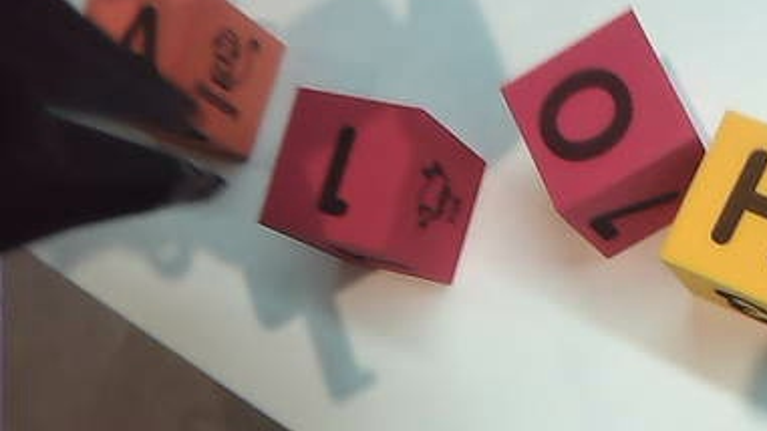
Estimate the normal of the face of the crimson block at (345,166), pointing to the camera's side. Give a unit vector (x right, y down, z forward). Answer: x=-0.50, y=-0.27, z=-0.82
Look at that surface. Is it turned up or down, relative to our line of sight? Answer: Up.
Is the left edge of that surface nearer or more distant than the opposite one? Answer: More distant.
